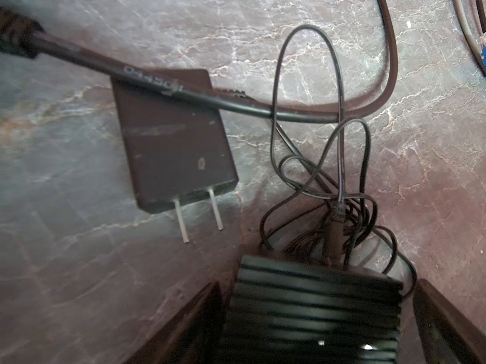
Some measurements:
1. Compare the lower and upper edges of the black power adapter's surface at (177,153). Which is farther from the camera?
the upper edge
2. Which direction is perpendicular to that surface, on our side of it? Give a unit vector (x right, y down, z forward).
[0.12, -0.21, -0.97]
